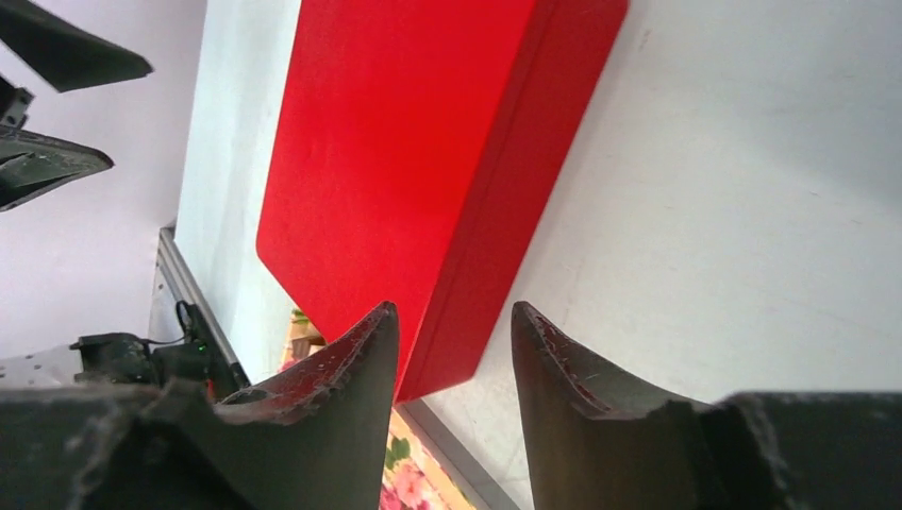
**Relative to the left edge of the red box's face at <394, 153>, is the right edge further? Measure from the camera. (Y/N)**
N

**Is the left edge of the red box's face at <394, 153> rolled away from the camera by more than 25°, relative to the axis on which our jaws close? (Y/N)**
Y

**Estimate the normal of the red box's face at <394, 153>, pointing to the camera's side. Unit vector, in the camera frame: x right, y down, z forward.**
(-0.70, 0.02, -0.71)

